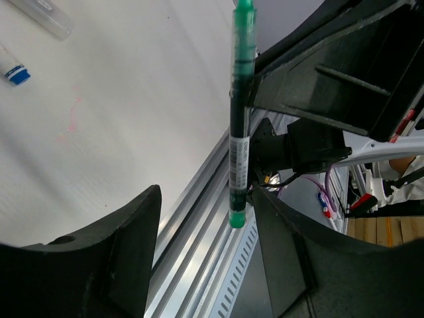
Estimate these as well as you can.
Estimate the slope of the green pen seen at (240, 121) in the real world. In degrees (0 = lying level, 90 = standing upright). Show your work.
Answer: Ends: lower (235, 228); upper (245, 0)
Axis, upper to lower (right, down, forward): [0.02, 0.87, 0.50]
Up: [0.77, -0.18, -0.61]
Result: 27 degrees.
